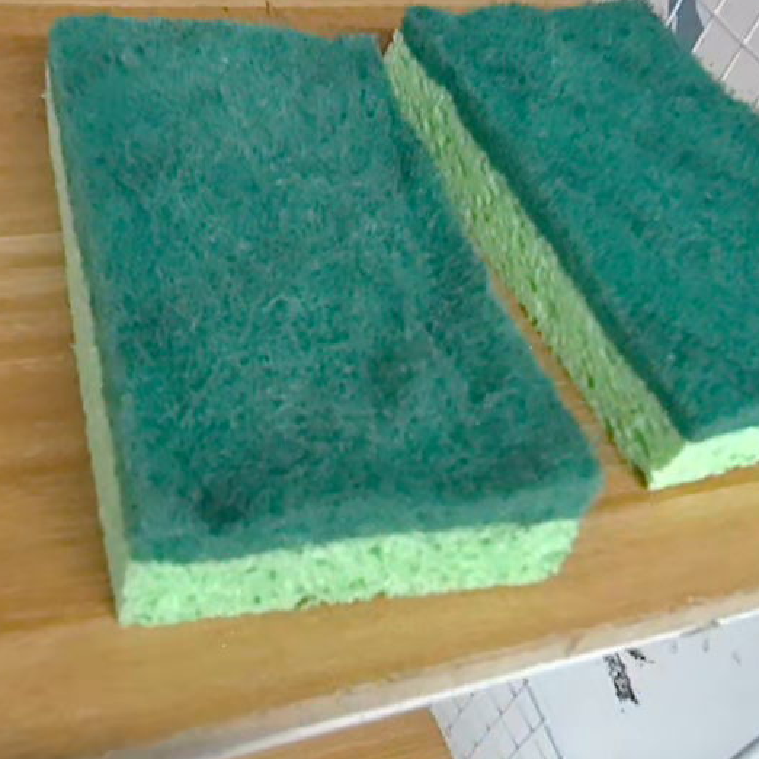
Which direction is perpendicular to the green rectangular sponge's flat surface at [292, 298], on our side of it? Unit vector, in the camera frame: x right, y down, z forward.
(0.27, -0.66, -0.70)
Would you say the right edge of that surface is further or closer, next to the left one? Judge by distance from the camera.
further
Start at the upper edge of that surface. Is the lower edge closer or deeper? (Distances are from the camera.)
closer
